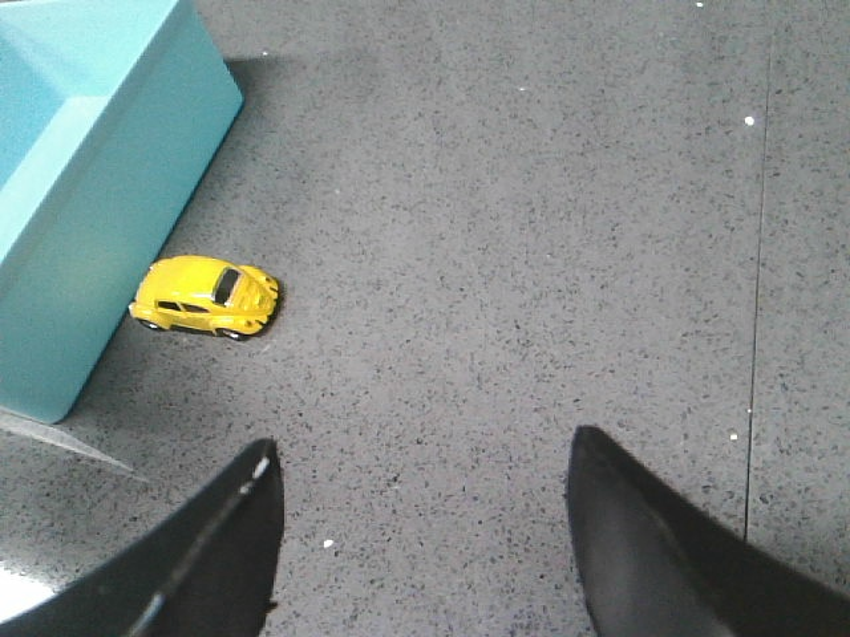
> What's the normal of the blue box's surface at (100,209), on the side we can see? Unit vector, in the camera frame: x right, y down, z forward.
(0.93, 0.17, -0.31)
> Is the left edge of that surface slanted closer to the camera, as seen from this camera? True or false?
true
